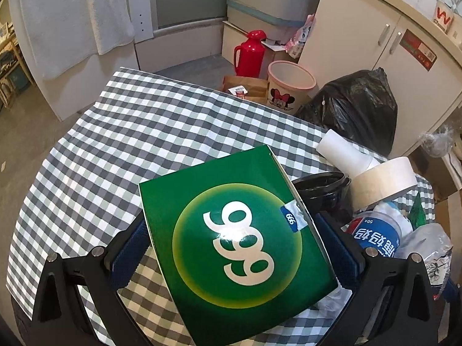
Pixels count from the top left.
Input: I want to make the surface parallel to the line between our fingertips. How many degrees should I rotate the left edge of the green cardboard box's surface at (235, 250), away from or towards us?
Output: Turn it 1° away from us
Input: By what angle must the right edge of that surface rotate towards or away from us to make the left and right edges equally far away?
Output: Turn it 2° towards us
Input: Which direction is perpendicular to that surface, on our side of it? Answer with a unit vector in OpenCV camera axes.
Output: (0.01, -0.40, -0.92)
